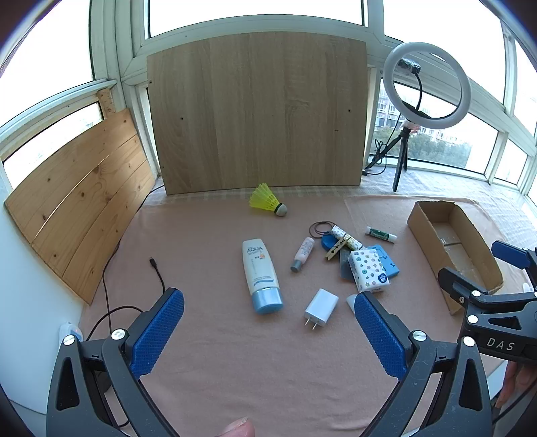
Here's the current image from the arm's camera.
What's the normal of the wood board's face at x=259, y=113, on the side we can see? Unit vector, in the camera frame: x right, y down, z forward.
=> x=0.01, y=0.51, z=-0.86
